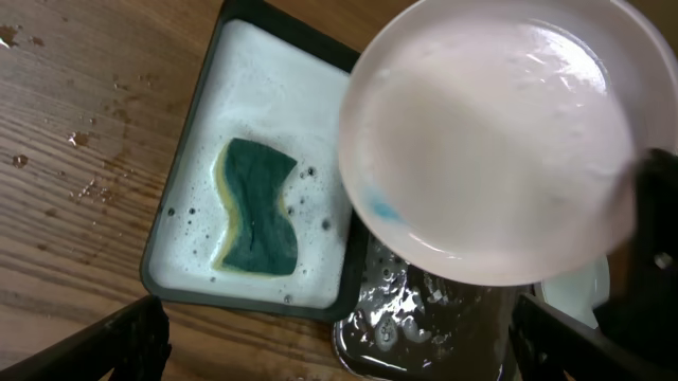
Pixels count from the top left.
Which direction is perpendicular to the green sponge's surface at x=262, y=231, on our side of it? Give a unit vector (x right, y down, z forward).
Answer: [0.35, -0.19, -0.92]
